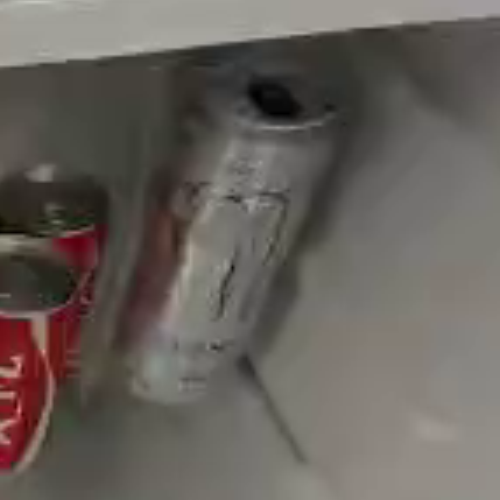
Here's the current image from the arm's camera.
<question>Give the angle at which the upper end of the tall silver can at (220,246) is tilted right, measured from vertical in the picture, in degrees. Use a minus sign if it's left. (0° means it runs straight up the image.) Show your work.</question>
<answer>Ends: upper (294,62); lower (156,405)
Result: 22</answer>
